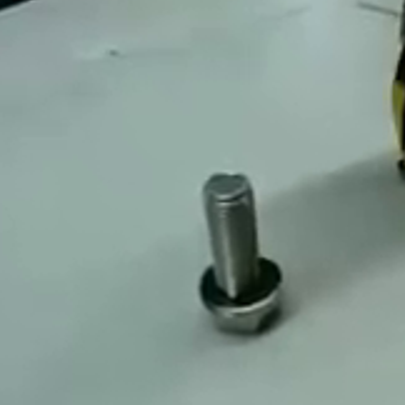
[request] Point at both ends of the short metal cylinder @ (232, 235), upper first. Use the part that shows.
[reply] (226, 172) and (240, 298)
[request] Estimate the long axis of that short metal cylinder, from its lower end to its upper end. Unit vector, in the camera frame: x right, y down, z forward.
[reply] (-0.12, -0.85, -0.51)
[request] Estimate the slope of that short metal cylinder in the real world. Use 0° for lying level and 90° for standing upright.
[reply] 86 deg
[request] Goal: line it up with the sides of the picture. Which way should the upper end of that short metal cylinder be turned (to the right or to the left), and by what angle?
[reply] turn it 6 deg right
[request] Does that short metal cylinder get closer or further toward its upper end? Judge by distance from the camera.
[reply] closer
